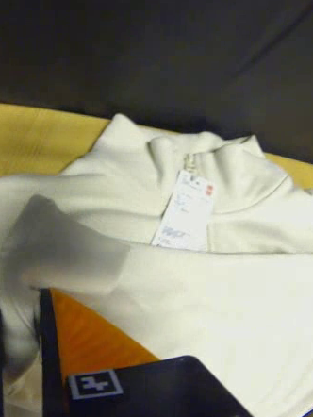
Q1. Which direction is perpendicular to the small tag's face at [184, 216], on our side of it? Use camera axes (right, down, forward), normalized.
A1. [0.27, -0.50, -0.82]

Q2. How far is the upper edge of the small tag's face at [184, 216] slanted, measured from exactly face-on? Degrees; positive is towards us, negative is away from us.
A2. -30

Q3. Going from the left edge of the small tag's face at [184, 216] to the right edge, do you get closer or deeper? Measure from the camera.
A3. Deeper.

